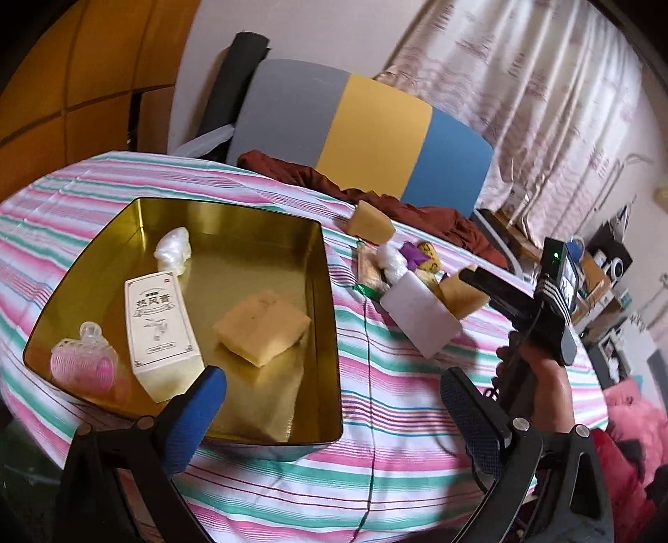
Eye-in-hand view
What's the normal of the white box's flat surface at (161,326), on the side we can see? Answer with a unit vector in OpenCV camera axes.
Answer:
x=0.28, y=-0.77, z=-0.58
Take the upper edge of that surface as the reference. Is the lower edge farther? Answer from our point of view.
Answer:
no
